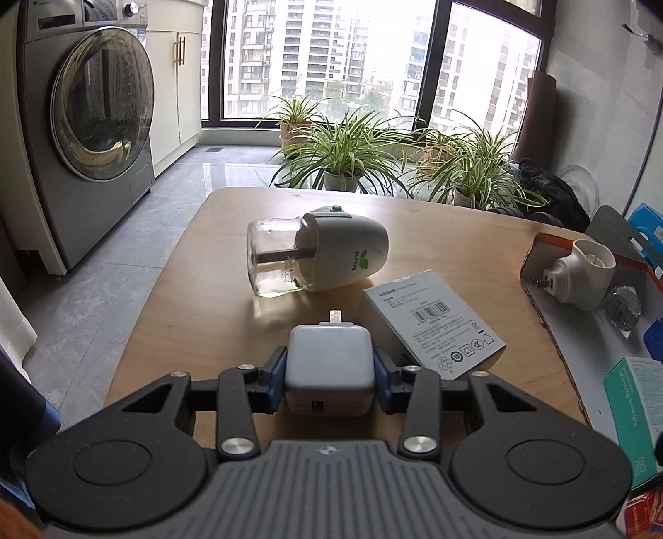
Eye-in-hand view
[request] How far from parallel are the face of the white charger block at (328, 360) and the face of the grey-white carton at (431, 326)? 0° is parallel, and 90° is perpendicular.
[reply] 4°
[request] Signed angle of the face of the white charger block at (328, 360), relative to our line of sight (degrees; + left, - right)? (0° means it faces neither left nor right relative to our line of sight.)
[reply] 0
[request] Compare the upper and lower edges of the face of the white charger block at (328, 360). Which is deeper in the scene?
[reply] Upper
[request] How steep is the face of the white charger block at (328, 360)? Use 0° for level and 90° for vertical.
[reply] 5°
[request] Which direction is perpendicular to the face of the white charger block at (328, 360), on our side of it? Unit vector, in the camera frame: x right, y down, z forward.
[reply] [0.01, -0.78, -0.63]
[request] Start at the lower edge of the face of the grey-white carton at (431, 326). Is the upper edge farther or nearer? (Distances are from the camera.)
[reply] Farther
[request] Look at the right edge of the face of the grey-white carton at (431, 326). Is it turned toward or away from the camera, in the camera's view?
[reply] Away
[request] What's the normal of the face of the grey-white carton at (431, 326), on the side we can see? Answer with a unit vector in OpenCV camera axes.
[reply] [0.09, -0.77, -0.63]
